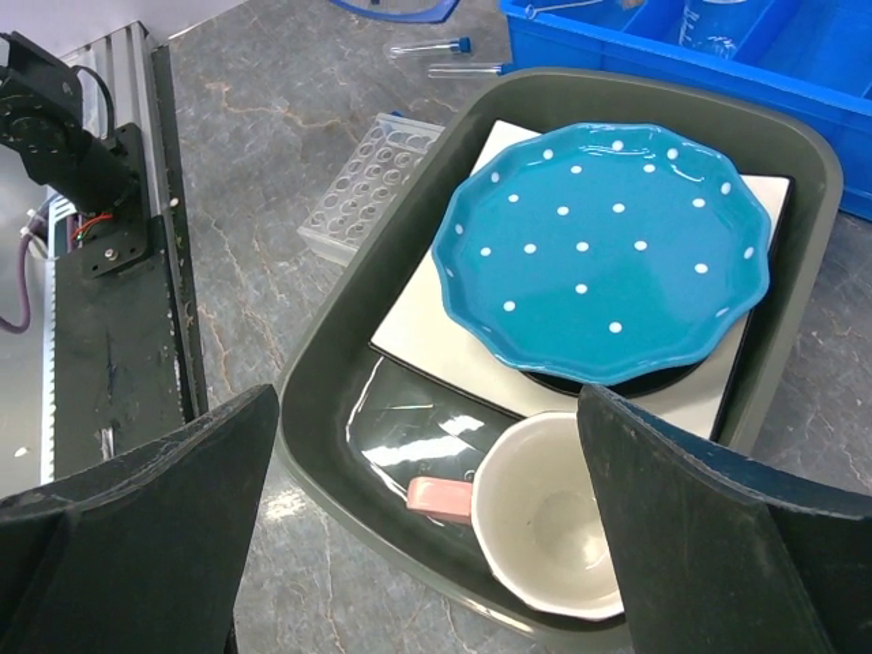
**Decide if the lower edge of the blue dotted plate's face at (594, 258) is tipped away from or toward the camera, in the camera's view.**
Toward the camera

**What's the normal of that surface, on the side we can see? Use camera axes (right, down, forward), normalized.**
[-0.24, -0.49, -0.84]

